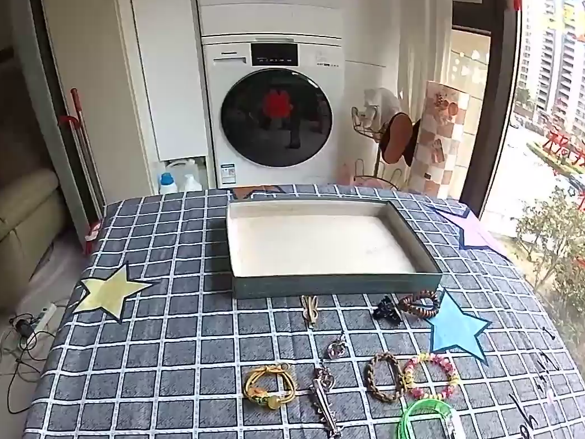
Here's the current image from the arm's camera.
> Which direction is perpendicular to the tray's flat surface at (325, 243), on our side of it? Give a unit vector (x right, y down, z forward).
(0.04, -0.87, -0.50)
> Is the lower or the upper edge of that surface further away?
upper
